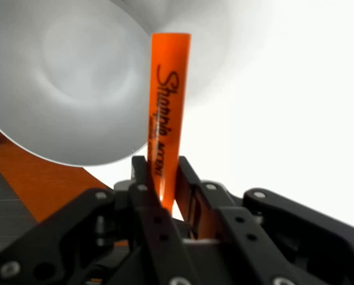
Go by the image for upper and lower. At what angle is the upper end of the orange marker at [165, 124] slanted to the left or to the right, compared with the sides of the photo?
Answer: 1° to the right.
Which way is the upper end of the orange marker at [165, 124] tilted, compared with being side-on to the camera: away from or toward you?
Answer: Toward me.
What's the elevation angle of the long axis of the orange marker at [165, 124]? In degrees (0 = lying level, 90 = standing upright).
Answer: 19°.
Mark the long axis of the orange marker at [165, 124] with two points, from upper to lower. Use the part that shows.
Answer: [167, 33] and [163, 212]
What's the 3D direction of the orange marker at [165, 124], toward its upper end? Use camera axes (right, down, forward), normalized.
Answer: [0.04, -0.92, -0.38]
